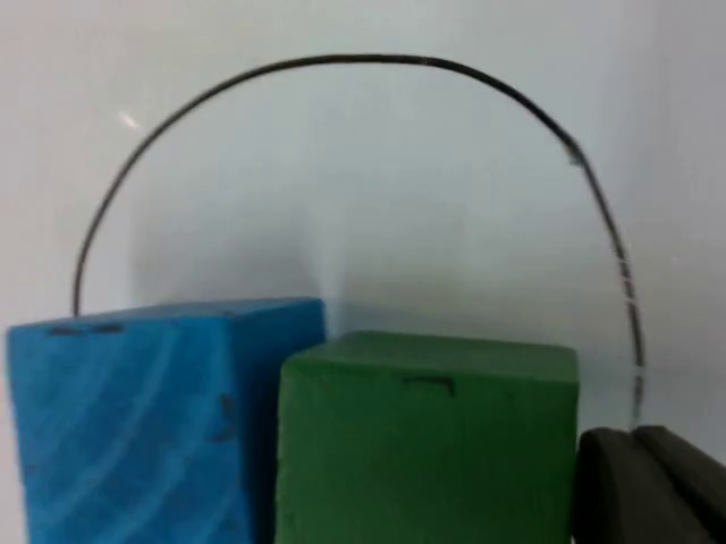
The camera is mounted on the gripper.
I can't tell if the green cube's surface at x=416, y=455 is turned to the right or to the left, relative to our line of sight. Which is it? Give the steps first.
Normal (right, down, forward): x=-0.23, y=-0.03, z=-0.97
Result: To the left
